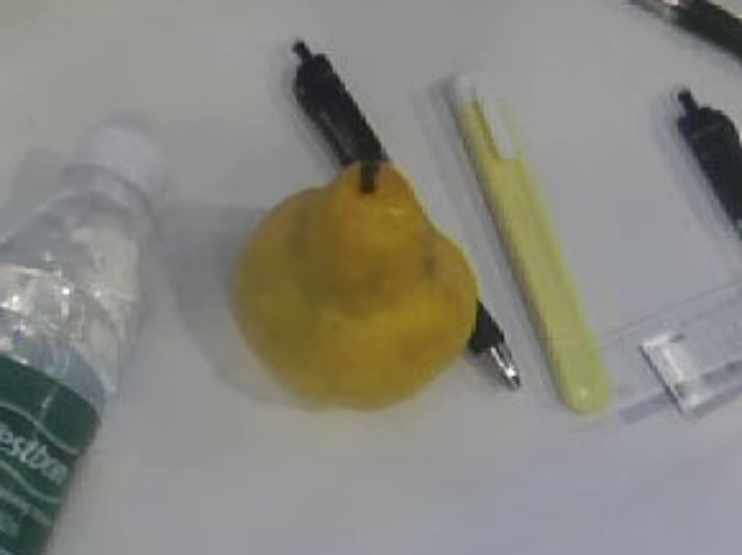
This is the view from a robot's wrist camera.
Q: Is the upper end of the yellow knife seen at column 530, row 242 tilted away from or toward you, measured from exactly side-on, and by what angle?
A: 11° away
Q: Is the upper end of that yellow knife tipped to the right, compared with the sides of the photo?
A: No
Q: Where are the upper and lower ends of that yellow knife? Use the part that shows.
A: column 464, row 77 and column 598, row 411
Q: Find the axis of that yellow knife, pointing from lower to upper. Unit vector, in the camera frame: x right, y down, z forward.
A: (-0.33, -0.92, 0.21)
